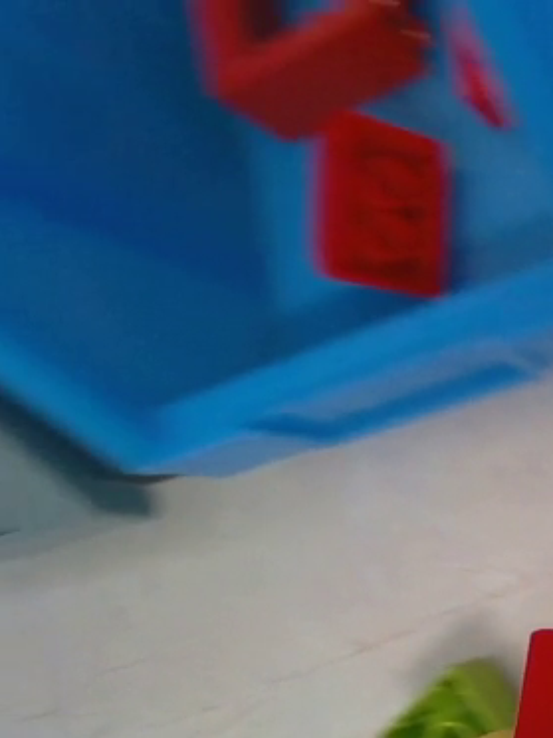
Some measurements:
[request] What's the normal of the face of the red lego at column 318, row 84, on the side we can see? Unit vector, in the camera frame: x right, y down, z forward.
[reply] x=0.13, y=0.91, z=-0.39
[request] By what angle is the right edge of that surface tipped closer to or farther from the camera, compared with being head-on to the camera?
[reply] farther by 9 degrees
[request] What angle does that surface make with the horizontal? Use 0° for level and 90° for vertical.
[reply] 87 degrees
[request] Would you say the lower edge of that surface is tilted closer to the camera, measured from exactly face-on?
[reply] no
